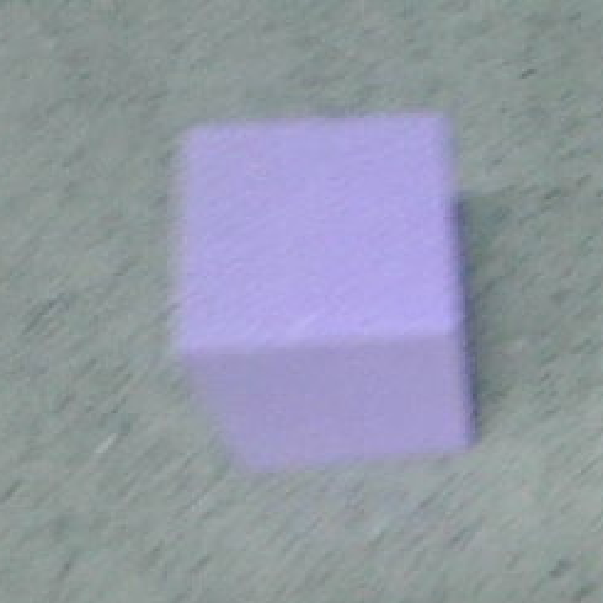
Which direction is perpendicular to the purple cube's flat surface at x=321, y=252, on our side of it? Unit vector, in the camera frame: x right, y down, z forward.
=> [-0.20, -0.55, -0.81]
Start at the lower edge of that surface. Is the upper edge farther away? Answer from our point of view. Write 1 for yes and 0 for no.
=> 1
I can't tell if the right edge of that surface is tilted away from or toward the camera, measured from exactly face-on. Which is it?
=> toward
